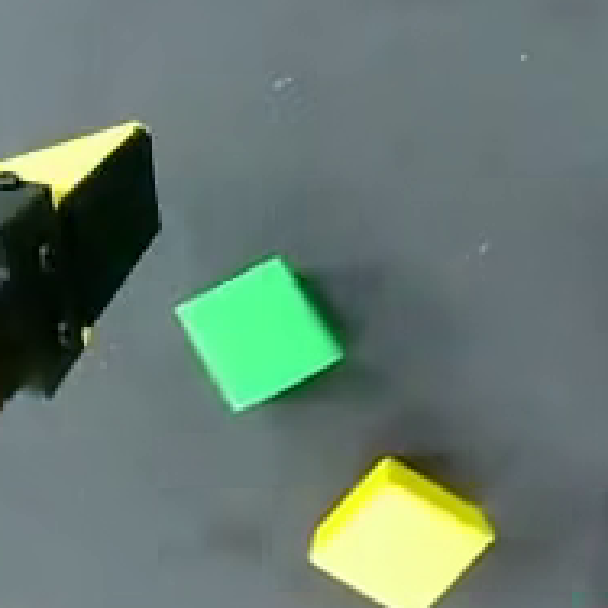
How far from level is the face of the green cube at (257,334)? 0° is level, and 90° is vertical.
1°
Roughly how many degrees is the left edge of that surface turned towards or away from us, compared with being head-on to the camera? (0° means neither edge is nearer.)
10° away
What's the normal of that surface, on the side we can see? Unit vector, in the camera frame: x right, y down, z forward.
(-0.11, -0.06, -0.99)
